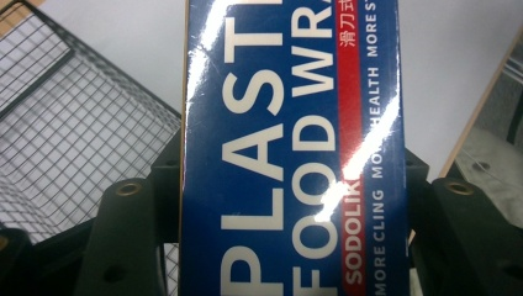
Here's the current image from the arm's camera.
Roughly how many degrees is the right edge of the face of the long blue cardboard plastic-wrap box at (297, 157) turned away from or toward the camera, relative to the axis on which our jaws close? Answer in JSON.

{"direction": "toward", "degrees": 2}

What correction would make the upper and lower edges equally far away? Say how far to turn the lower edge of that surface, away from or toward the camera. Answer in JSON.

{"turn": "away", "degrees": 5}

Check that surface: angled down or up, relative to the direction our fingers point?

Up

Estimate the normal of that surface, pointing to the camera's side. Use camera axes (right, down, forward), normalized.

x=-0.04, y=-0.12, z=-0.99

